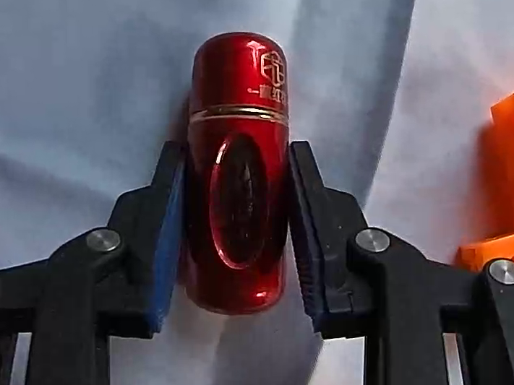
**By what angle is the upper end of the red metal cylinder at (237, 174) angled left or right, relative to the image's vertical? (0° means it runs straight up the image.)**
right by 1°

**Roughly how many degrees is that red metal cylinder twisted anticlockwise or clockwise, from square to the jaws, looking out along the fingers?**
clockwise by 1°

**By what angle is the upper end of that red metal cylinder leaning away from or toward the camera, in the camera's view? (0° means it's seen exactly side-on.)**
away from the camera by 4°

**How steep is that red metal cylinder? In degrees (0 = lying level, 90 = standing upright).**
3°

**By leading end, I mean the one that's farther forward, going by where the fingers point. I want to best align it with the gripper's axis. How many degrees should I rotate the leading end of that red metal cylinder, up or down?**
turn it down by 54°

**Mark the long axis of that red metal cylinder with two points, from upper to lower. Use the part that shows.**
(238, 32) and (235, 314)

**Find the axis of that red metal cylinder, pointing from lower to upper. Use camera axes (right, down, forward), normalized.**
(0.00, -1.00, 0.03)

